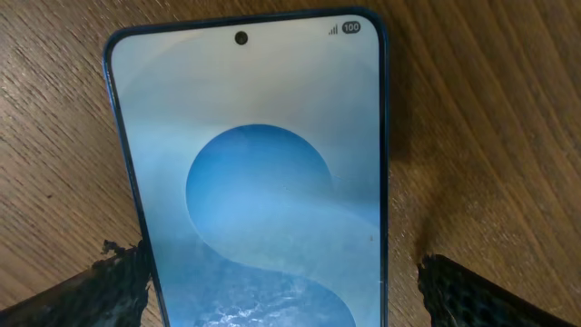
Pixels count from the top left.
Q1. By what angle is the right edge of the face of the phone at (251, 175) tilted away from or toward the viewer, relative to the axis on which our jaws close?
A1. 0°

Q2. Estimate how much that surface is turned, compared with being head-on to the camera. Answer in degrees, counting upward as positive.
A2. -16

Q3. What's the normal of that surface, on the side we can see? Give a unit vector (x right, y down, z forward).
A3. [0.00, 0.23, -0.97]

